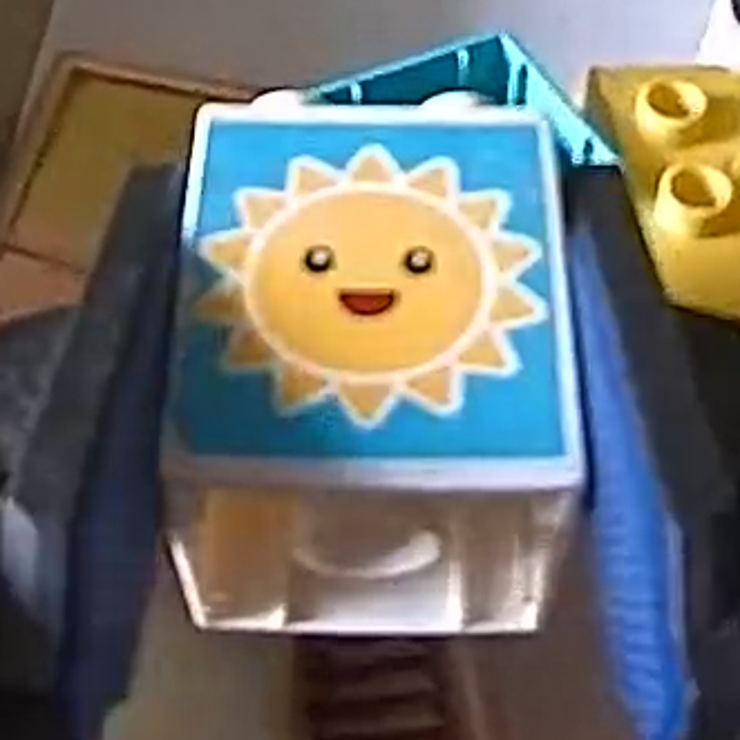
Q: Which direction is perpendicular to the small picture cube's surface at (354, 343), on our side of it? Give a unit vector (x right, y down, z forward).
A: x=-0.01, y=-0.36, z=-0.93
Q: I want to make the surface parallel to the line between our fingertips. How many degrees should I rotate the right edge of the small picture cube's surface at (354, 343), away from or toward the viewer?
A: turn it away from the viewer by 2 degrees
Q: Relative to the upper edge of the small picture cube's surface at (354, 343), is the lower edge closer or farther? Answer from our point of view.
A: closer
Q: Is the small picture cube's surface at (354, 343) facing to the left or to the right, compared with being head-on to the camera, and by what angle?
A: left by 1 degree
